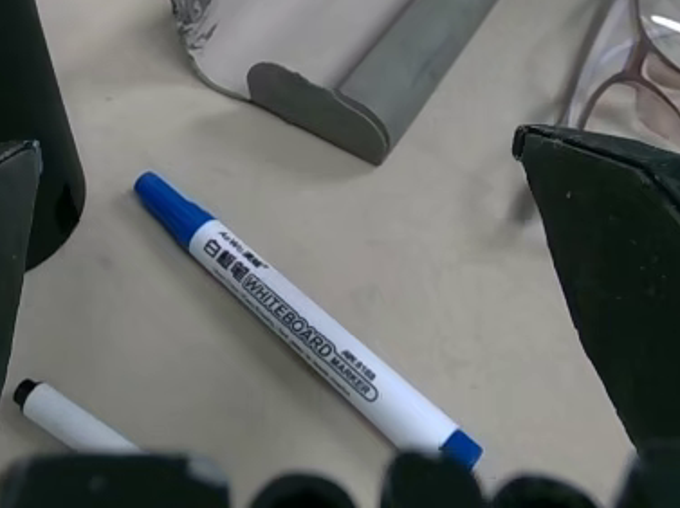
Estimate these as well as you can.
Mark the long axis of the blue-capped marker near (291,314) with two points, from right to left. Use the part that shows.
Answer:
(468,472) and (139,177)
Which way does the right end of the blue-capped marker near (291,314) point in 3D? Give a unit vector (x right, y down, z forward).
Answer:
[0.76, 0.60, -0.27]
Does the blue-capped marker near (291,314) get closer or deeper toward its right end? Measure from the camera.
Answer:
Closer
